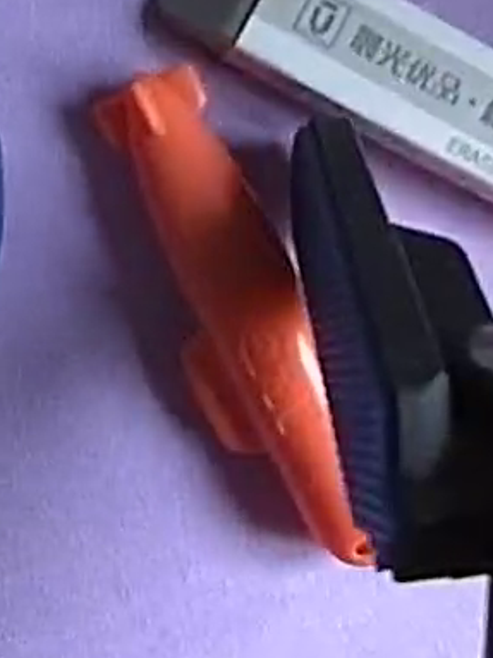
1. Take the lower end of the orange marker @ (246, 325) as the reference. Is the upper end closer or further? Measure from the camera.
Closer.
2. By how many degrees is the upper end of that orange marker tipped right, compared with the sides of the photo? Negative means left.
-21
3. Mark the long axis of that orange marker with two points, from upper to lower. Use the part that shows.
(150, 72) and (345, 573)
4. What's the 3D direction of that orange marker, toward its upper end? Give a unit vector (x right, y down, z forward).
(-0.35, -0.93, -0.14)
